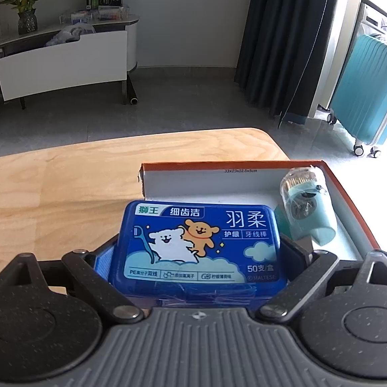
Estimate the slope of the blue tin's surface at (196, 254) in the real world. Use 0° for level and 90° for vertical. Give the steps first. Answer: Normal (right, down, forward): (0.03, -0.65, -0.76)
Up: (0.11, -0.67, -0.74)
Result: 5°
